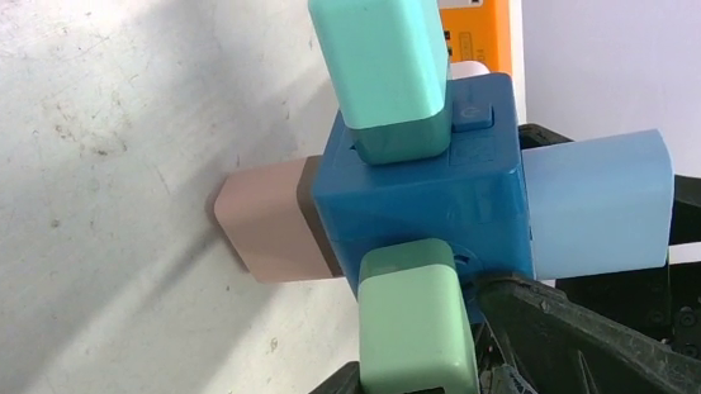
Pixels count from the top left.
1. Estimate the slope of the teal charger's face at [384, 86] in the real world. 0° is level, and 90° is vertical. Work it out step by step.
Normal (right, down, forward): [-0.13, 0.60, -0.79]
Up: [0.87, 0.02, -0.49]
Result: 73 deg
